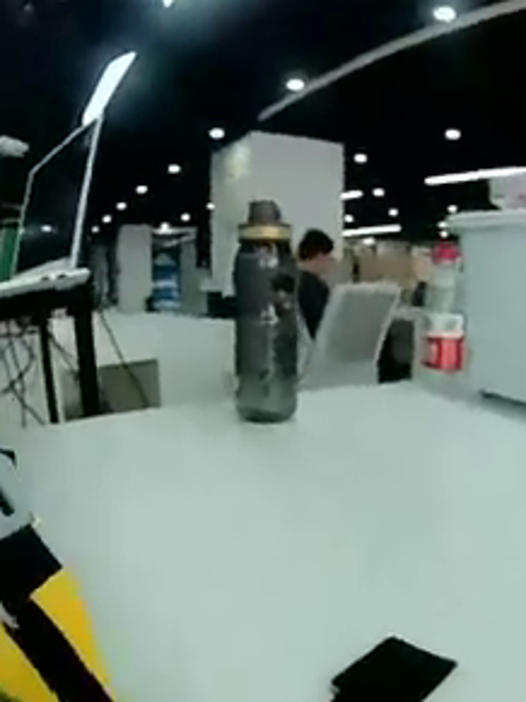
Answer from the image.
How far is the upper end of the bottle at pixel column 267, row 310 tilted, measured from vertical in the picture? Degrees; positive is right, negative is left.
-1
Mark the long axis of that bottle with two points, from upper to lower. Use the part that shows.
column 265, row 201 and column 269, row 421
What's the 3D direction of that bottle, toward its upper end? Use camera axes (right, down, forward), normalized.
(-0.02, -1.00, -0.08)
